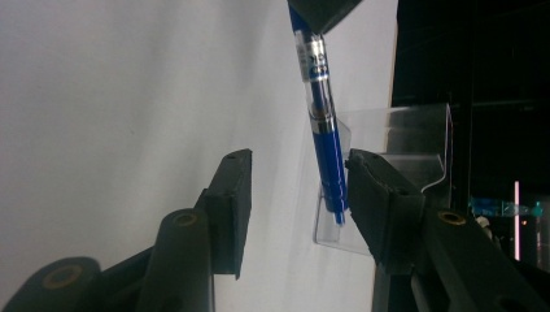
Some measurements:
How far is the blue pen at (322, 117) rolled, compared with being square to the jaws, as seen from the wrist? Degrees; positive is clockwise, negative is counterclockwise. -13
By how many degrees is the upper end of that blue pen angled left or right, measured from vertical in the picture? 9 deg left.
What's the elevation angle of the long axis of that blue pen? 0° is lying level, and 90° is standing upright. 0 deg.
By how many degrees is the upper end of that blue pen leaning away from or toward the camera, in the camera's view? 17 deg toward.
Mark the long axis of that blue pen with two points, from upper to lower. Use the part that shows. (303, 3) and (340, 224)
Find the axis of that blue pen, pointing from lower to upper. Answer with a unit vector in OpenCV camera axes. (-0.22, -0.91, -0.35)
